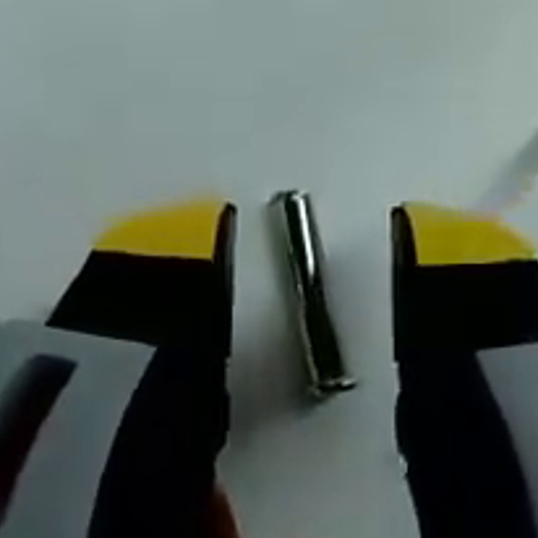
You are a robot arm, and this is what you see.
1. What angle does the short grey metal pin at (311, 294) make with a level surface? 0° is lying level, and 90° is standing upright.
6°
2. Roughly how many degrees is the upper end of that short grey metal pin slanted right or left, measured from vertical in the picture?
9° left
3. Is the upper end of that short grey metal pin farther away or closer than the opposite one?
Farther away
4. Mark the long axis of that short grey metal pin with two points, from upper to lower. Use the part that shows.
(295, 190) and (328, 396)
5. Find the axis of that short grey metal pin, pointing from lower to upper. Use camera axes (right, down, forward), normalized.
(-0.11, -0.97, 0.22)
